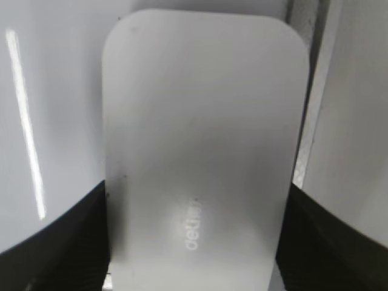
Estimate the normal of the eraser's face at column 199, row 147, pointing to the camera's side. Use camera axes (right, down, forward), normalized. [-0.01, 0.31, -0.95]
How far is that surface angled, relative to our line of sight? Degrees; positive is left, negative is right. -1
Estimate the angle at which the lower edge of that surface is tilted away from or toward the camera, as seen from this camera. Away from the camera by 18°
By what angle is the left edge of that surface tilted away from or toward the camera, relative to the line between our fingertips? Away from the camera by 2°
